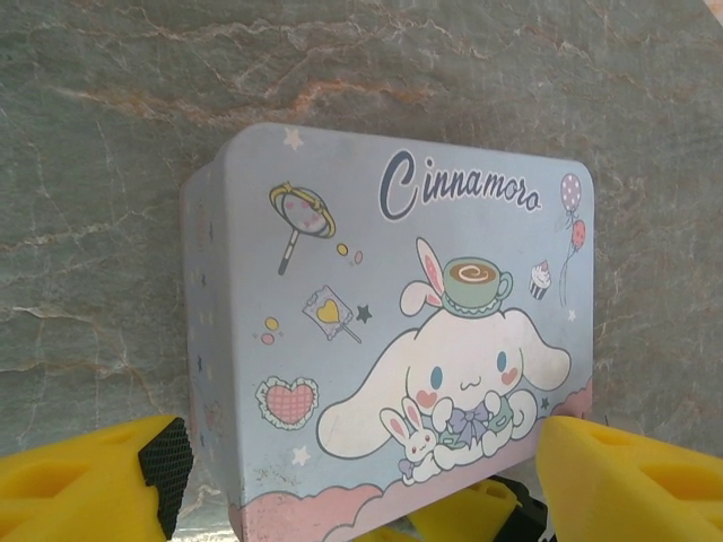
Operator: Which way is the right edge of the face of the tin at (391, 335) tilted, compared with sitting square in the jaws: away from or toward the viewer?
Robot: Away from the viewer
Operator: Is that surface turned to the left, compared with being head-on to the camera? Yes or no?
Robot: No
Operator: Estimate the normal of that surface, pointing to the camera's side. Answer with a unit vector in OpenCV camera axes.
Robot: x=0.54, y=0.04, z=-0.84
